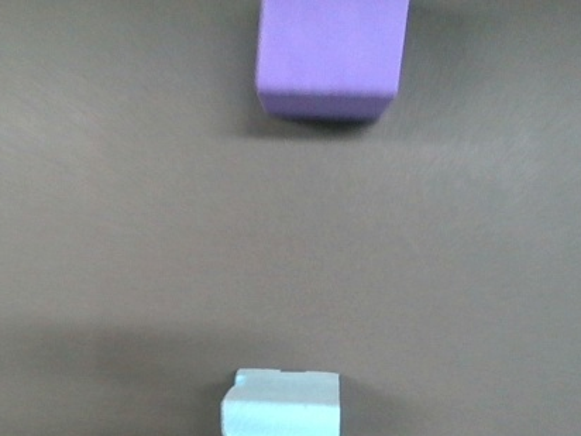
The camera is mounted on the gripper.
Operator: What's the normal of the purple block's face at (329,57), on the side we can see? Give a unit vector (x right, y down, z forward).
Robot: x=-0.04, y=-0.02, z=-1.00
